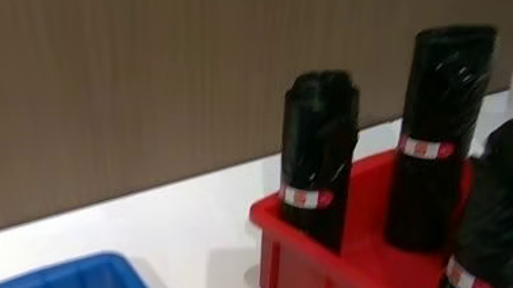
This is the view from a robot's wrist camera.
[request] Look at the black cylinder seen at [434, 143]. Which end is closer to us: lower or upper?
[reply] the upper end
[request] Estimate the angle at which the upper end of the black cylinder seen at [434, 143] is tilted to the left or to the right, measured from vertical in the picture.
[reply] to the right by 13°
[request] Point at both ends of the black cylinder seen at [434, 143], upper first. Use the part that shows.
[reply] [462, 26] and [409, 250]
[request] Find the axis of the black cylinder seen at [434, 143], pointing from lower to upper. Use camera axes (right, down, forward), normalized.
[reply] [0.02, -0.90, -0.44]
